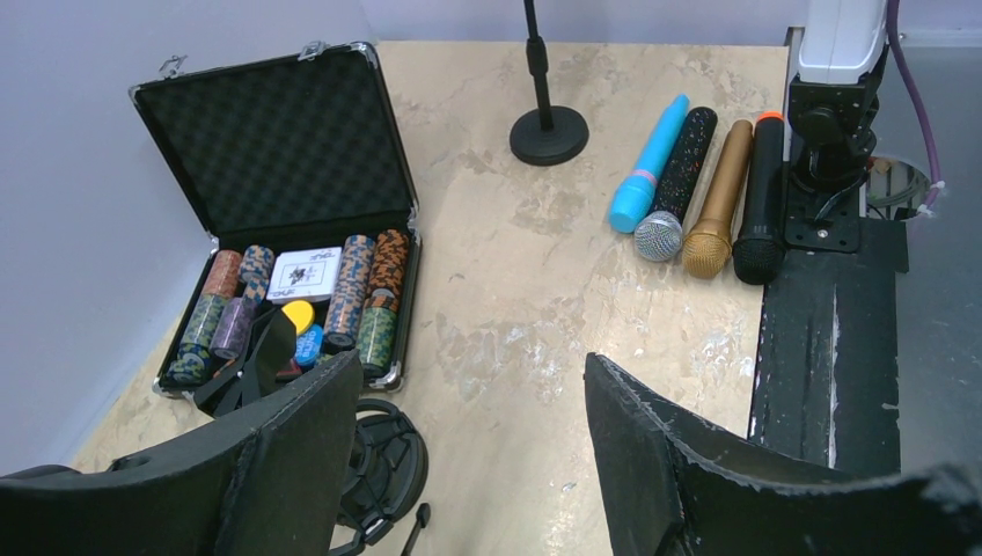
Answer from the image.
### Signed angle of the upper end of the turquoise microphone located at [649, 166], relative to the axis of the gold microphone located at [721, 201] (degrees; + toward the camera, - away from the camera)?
1

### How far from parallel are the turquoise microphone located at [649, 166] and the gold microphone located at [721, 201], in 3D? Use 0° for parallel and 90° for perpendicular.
2°

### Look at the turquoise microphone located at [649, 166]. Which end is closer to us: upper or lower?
lower

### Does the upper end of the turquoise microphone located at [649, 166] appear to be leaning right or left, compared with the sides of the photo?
right

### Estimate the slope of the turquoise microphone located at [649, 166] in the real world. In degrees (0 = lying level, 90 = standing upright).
4°

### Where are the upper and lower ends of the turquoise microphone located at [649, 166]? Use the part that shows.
[683, 94] and [619, 231]

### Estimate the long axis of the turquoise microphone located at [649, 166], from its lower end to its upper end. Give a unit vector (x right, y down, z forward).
(0.46, -0.75, 0.47)

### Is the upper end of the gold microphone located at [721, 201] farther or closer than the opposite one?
farther

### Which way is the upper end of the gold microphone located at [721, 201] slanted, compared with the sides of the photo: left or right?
right

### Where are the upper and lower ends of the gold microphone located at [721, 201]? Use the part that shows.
[746, 120] and [697, 277]

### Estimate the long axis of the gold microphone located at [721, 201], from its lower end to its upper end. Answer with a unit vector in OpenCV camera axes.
(0.44, -0.75, 0.49)

